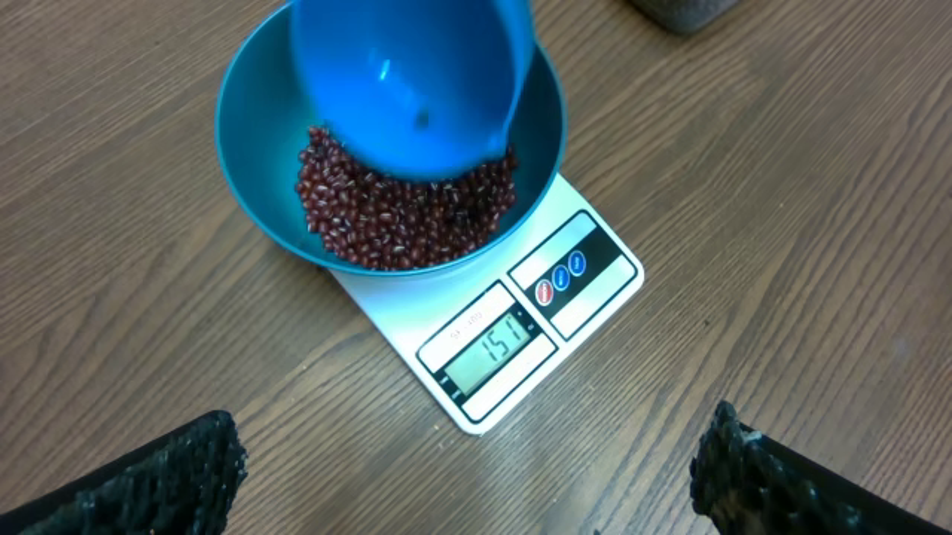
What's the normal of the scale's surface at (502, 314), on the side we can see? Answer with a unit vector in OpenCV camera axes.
[0.09, -0.24, -0.97]

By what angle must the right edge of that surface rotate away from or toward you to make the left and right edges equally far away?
Turn it toward me by 8°.

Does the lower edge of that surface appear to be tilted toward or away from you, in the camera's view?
Toward.

